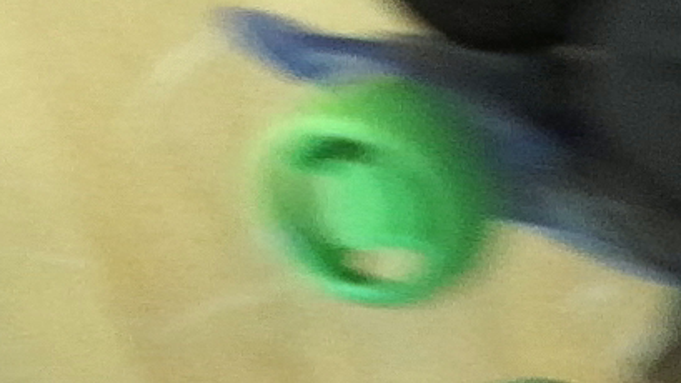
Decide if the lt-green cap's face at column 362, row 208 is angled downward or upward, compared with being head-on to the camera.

downward

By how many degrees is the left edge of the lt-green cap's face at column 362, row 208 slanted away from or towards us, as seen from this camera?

away from us by 25°

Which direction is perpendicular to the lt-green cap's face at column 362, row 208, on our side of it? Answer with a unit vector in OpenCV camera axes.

[-0.42, 0.23, -0.88]

